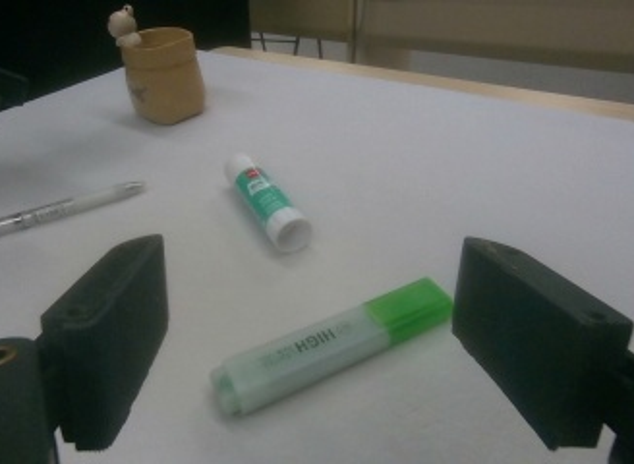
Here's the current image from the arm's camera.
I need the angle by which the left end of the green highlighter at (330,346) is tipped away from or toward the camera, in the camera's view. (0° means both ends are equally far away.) 21° toward the camera
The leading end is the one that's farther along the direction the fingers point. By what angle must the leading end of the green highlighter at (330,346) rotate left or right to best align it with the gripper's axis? turn it 67° left
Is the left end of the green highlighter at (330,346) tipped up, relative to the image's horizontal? no
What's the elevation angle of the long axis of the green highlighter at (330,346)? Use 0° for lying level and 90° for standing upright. 1°
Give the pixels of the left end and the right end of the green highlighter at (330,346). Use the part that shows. (214,397) and (447,294)
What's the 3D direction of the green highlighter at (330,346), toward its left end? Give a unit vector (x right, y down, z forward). (-0.87, 0.30, -0.40)
